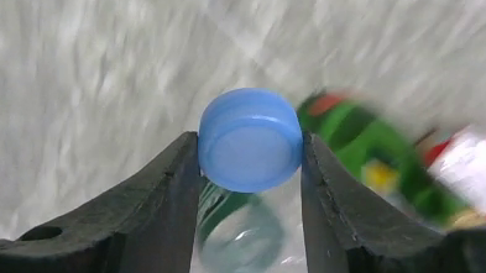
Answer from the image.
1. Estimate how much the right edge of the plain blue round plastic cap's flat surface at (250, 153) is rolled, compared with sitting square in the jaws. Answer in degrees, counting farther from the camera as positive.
8
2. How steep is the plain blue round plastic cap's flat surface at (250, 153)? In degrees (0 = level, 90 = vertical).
19°
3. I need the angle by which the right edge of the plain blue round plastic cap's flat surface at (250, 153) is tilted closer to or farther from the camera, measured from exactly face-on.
farther by 7°
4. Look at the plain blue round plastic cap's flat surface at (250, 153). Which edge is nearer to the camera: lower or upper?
upper
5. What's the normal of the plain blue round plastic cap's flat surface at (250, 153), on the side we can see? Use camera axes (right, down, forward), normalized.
(0.08, 0.57, -0.81)
